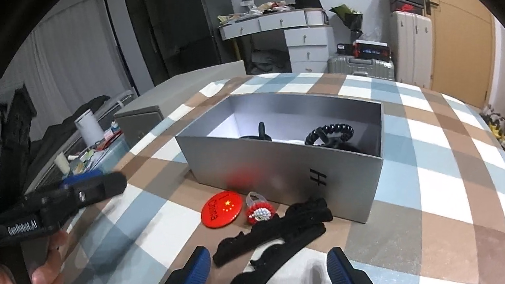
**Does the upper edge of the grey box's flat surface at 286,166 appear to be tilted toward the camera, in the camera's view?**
Yes.

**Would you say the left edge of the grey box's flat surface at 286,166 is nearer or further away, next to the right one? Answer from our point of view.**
Further away.

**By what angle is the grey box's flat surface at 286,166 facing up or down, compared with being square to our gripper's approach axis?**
36° down.

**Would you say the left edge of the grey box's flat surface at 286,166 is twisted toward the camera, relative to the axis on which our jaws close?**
No.

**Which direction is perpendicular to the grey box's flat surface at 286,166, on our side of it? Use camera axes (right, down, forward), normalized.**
x=-0.49, y=0.53, z=-0.69

